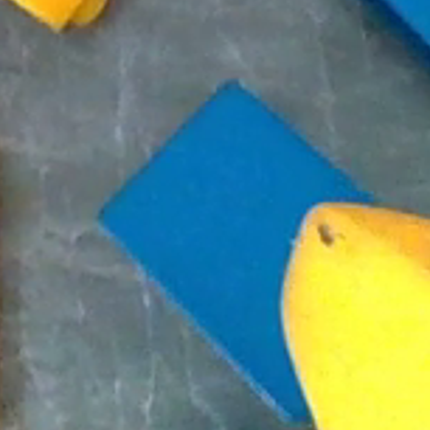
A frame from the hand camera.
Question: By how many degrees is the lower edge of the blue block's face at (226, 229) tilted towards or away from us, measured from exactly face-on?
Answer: towards by 2 degrees

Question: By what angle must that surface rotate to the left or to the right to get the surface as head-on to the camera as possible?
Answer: turn it right by 8 degrees

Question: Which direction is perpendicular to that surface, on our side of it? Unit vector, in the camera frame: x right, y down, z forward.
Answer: x=-0.14, y=-0.04, z=-0.99

